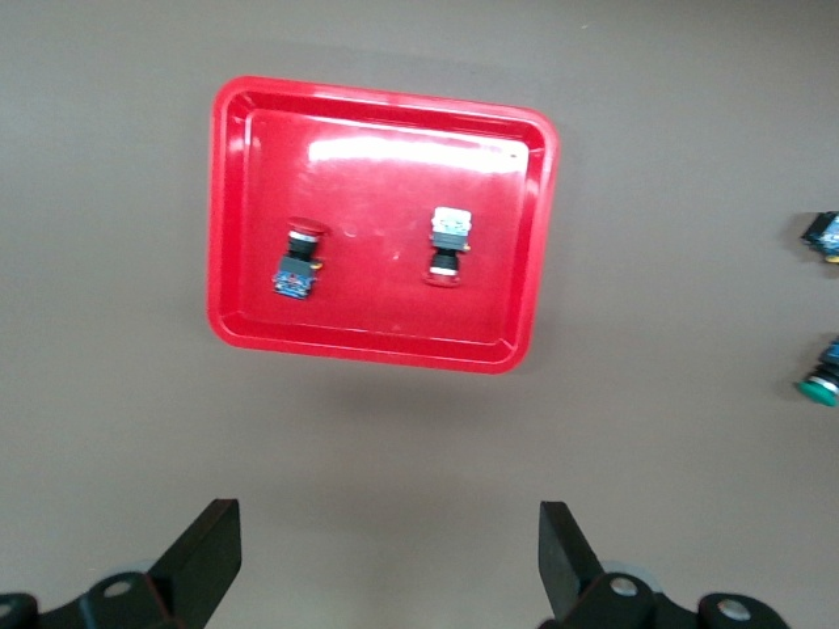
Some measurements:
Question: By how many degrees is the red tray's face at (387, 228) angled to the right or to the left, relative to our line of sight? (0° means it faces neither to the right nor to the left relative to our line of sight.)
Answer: 4° to the left

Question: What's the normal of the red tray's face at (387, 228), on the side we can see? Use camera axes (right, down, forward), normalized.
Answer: [0.00, 0.19, -0.98]

